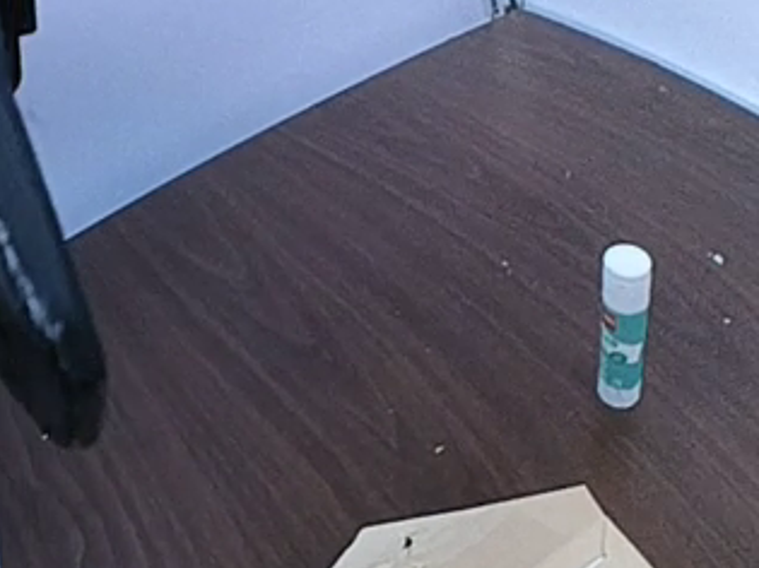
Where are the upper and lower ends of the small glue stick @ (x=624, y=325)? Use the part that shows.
(x=628, y=244) and (x=617, y=407)

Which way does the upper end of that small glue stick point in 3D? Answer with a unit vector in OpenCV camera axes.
(-0.16, -0.77, -0.62)

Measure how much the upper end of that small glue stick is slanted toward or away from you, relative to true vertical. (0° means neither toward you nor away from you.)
away from me by 1°

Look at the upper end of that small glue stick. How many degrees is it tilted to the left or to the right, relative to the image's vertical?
to the right by 4°

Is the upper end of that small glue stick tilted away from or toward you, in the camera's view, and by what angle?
toward me by 42°

